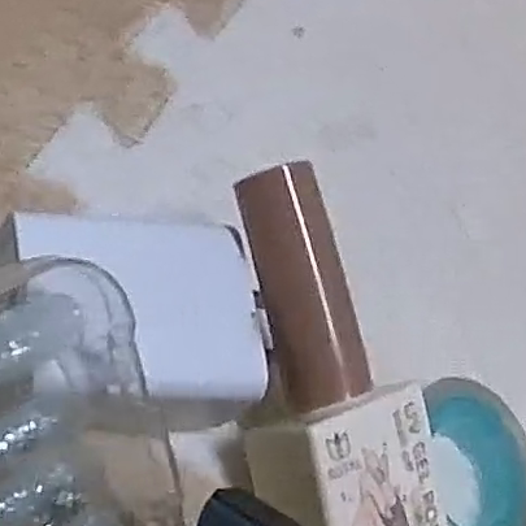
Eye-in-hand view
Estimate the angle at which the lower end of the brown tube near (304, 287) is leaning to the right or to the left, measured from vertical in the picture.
15 degrees right
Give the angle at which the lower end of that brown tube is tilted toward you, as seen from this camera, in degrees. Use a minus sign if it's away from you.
3
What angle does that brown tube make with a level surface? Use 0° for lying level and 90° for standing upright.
13 degrees
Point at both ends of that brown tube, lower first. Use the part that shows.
(333, 408) and (271, 168)
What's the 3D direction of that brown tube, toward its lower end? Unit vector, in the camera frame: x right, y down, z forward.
x=0.26, y=0.96, z=-0.09
